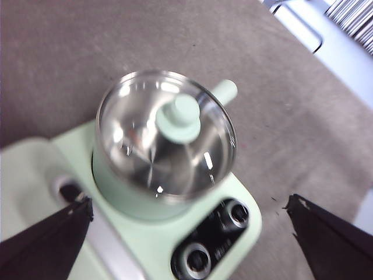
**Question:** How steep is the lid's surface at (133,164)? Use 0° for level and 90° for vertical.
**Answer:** 0 degrees.

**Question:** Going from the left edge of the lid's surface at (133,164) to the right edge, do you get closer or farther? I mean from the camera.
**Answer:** Farther.

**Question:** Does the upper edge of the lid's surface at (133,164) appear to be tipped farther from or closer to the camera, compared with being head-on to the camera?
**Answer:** Farther.

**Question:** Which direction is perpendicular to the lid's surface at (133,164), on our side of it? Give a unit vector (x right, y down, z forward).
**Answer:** (0.34, -0.47, -0.81)

